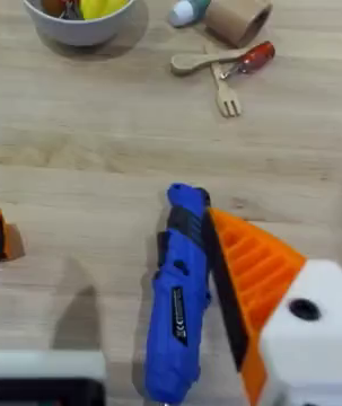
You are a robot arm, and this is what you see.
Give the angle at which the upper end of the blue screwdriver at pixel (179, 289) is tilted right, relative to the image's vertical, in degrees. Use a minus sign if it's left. 5
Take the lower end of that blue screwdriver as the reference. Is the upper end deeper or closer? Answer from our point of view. deeper
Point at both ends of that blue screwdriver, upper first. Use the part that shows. (189, 184) and (168, 404)
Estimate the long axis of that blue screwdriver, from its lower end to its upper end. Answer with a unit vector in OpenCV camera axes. [0.10, -0.89, 0.44]
